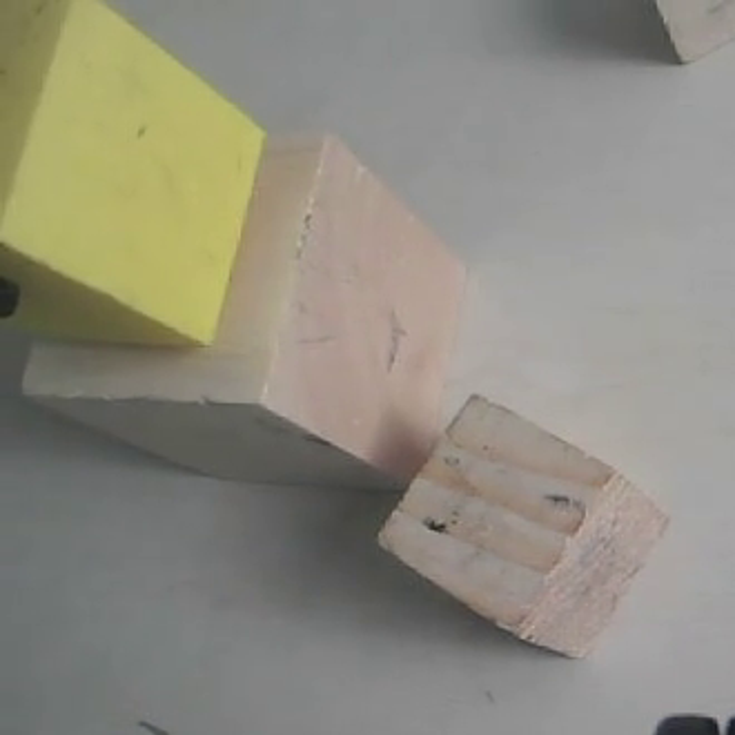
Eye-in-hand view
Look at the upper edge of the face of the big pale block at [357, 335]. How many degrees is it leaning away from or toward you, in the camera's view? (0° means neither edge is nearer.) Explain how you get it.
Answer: Normal (right, down, forward): [0.82, 0.02, -0.57]
Result: Toward by 1°
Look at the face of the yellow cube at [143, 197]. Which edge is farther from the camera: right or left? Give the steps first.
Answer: Normal (right, down, forward): [0.81, 0.04, -0.58]
Result: Right
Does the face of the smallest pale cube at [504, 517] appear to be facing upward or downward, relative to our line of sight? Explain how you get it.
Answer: Normal (right, down, forward): [-0.54, -0.37, -0.76]
Result: Up
